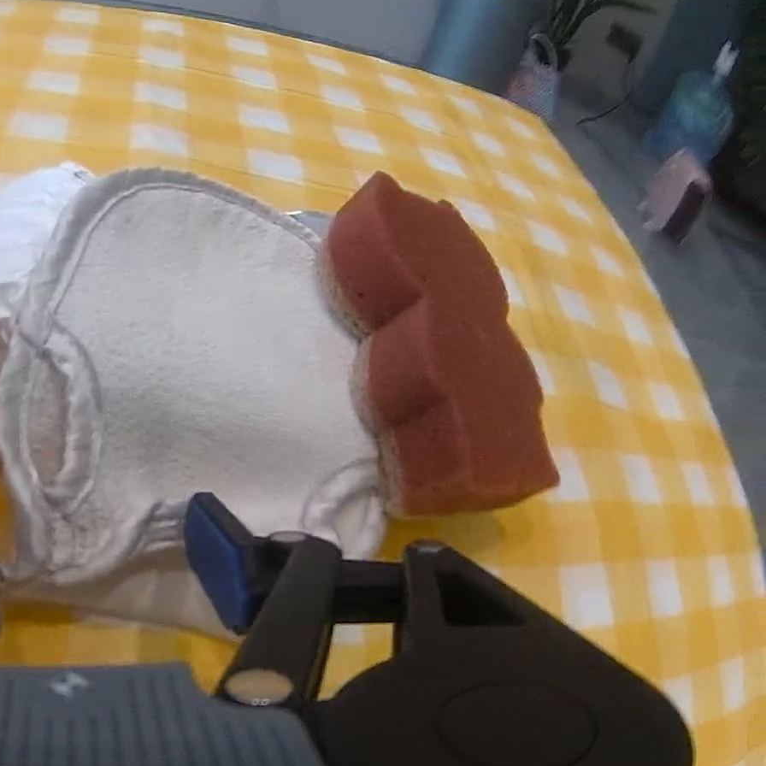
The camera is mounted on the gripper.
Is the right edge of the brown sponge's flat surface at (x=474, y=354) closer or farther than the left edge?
Farther

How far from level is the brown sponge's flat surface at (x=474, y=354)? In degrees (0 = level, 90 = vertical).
17°

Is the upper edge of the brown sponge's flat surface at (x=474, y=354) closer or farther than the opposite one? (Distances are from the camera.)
Farther

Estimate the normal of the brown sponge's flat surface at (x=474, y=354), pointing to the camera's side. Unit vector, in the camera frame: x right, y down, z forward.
x=0.68, y=-0.40, z=-0.61

